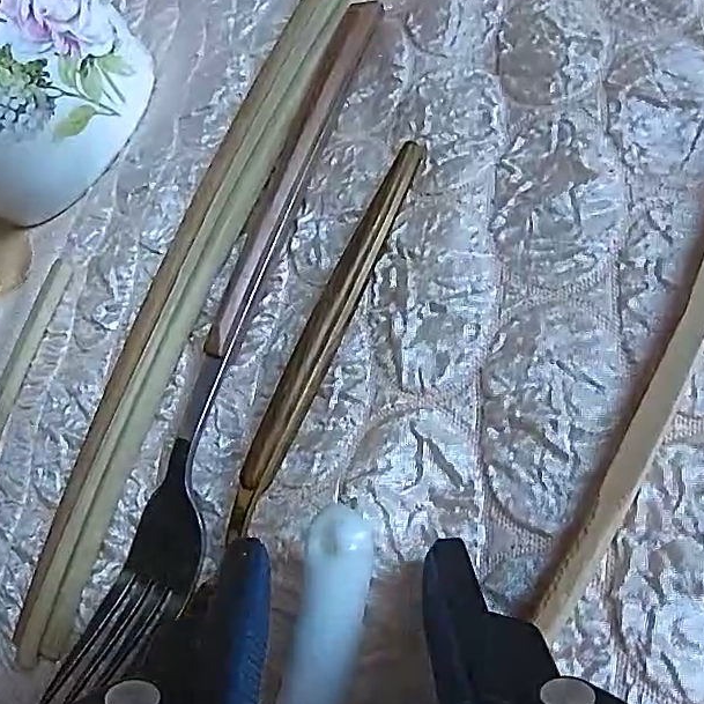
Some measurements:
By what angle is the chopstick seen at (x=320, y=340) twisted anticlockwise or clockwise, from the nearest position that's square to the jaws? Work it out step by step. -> Ends: upper (x=416, y=142); lower (x=225, y=541)
Axis, lower to upper (right, down, forward): [0.42, -0.89, 0.16]
Fingers: [-0.03, -0.21, 0.98]
Result: 26 degrees clockwise.
